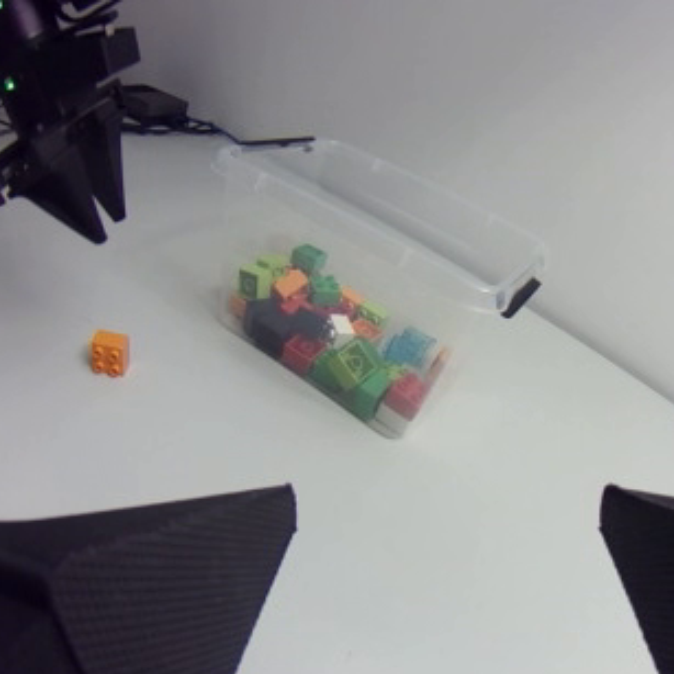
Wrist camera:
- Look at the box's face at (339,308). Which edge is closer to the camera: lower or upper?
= the upper edge
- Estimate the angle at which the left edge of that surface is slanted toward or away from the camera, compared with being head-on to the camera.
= 41° away from the camera
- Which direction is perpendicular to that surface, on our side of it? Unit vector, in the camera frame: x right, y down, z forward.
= [-0.60, 0.44, -0.67]
